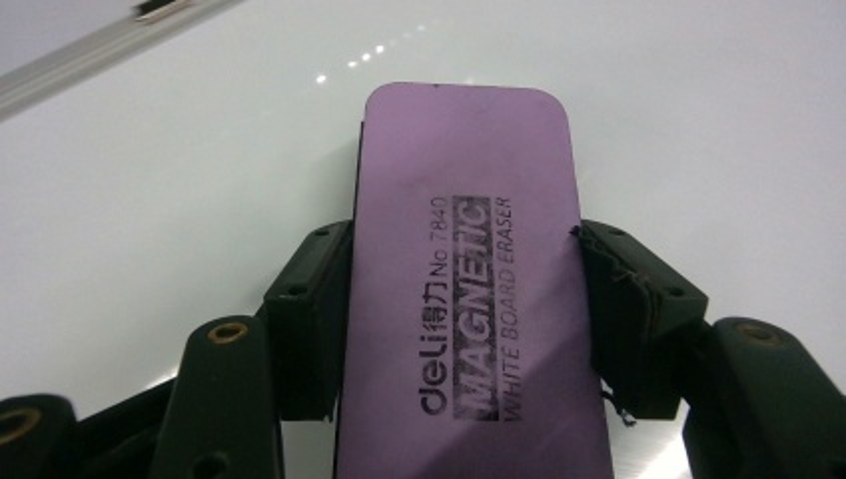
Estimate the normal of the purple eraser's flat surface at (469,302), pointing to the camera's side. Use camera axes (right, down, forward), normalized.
(0.05, -0.37, -0.93)
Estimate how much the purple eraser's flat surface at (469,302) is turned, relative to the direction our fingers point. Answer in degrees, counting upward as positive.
39
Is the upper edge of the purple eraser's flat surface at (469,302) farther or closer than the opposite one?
Farther.
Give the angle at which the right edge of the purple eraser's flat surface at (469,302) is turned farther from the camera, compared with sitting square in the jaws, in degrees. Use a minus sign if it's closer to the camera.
3
